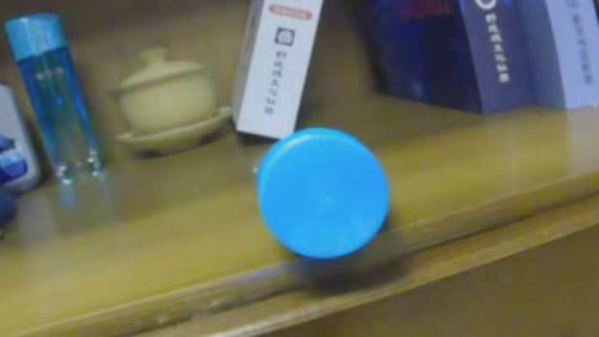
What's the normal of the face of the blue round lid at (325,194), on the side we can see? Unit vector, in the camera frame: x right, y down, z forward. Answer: [0.09, -0.02, -1.00]
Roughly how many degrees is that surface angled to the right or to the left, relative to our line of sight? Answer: 8 degrees to the right
